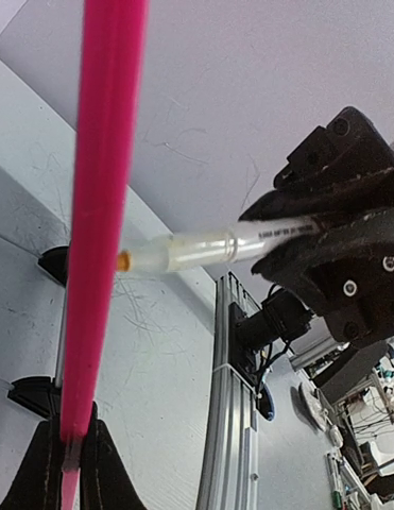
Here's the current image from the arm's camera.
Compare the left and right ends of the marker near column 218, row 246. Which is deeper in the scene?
right

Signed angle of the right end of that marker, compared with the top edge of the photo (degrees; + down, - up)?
-13

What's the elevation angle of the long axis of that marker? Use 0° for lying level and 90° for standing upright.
30°

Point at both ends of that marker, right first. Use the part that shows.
column 319, row 222 and column 117, row 268

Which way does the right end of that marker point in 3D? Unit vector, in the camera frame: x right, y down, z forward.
[0.77, -0.17, 0.62]

